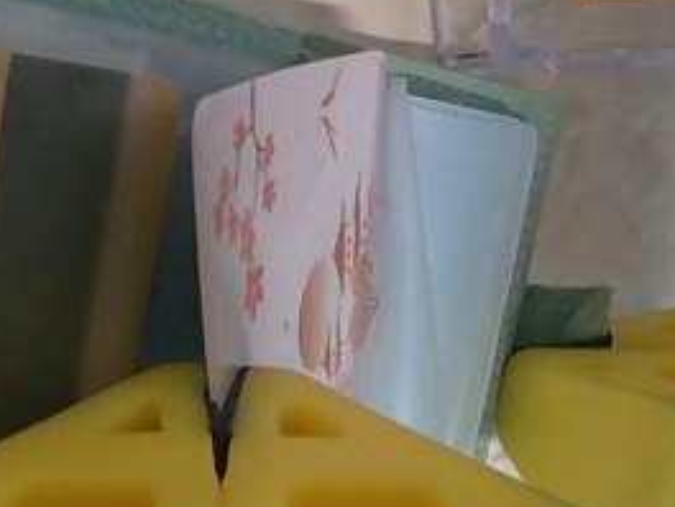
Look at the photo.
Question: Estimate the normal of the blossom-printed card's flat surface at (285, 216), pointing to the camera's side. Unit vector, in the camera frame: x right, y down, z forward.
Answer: (0.68, 0.08, -0.72)

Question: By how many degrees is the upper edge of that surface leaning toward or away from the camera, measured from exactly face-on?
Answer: 4° toward the camera

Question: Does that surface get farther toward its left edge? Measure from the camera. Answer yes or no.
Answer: no

